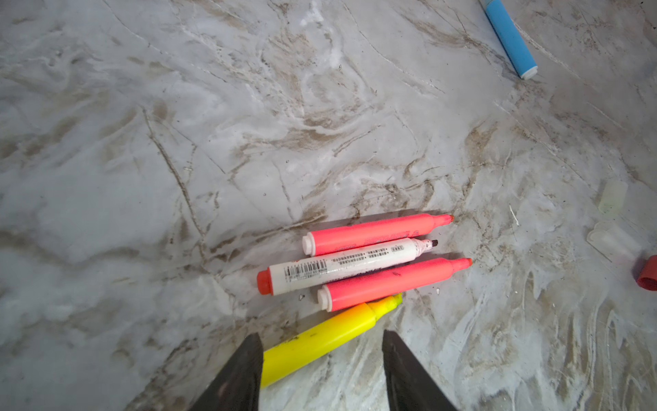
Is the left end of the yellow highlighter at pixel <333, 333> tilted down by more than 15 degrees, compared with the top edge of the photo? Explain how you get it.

Ends: left <257, 375>; right <402, 296>
Result: Yes

